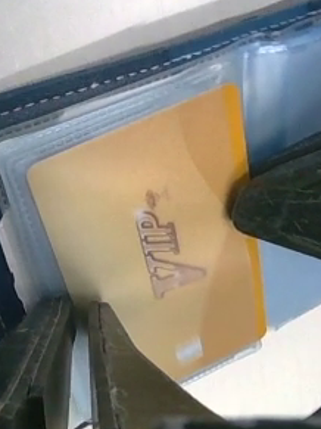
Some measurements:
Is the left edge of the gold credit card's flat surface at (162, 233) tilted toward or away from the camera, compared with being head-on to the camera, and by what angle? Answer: 33° toward
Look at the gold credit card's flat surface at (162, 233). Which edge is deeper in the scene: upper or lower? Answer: Lower
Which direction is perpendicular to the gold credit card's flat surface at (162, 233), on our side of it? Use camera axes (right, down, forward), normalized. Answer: [0.50, 0.34, -0.80]
